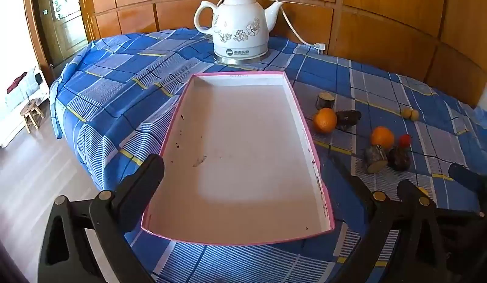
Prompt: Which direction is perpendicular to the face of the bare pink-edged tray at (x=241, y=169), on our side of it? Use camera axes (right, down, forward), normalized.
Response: (-0.02, -0.65, -0.76)

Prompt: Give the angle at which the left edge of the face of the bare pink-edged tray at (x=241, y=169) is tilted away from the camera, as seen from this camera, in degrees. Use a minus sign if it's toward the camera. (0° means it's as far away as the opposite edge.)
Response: 2

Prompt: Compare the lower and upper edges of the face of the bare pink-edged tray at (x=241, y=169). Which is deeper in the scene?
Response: upper

